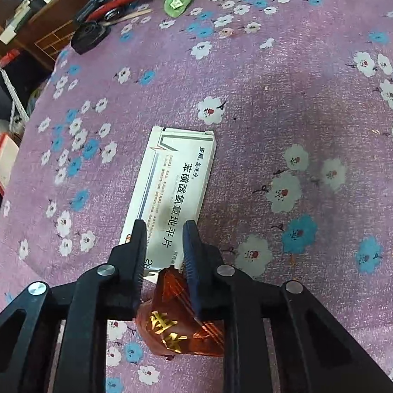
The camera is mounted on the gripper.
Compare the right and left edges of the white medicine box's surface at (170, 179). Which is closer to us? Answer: right
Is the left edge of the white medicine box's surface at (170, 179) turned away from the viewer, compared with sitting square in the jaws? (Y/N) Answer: Y
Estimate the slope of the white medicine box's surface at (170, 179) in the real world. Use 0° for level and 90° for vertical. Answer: 6°
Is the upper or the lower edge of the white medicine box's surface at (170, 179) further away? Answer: upper
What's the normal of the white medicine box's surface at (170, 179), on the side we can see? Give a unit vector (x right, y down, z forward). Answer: x=-0.24, y=-0.24, z=-0.94
